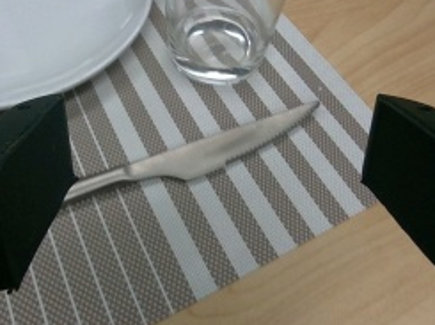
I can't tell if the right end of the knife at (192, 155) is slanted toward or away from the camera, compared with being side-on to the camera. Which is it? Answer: Away from the camera
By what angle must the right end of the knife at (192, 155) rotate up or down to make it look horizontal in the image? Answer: Turn it 17 degrees down
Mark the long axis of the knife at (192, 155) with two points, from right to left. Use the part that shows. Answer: (321, 115) and (62, 196)
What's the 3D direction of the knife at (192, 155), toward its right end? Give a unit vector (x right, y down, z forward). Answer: [0.92, -0.30, 0.27]
